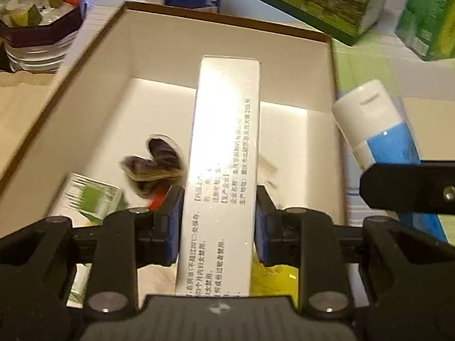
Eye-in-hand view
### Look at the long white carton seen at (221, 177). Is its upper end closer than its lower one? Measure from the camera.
No

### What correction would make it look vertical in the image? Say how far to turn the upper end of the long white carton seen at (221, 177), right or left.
Turn it 4° left

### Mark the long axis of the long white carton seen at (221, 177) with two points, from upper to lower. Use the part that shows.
(230, 57) and (212, 297)

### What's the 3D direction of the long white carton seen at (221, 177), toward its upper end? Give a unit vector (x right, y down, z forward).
x=0.07, y=-0.96, z=0.27

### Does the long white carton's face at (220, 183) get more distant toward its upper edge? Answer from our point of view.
Yes

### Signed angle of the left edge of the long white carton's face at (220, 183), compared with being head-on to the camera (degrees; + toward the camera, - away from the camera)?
2

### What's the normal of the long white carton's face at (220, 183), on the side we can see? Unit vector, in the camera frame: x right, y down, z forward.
x=0.05, y=-0.27, z=-0.96

